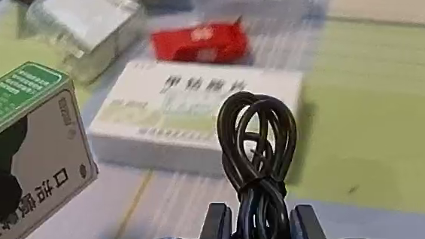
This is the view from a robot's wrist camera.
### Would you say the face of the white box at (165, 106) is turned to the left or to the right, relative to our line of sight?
To the left

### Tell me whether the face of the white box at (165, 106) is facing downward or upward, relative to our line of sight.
Upward

